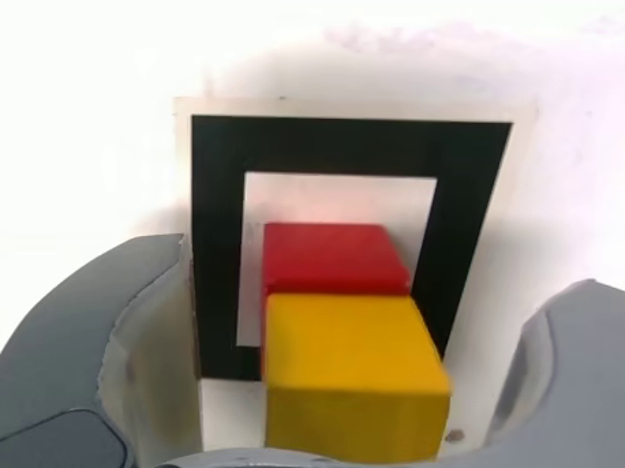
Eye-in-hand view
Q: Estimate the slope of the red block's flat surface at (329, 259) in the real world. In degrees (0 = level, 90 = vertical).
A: 90 deg.
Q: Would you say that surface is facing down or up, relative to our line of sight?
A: Up.
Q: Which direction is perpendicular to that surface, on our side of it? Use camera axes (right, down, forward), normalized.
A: (0.06, -0.91, -0.41)
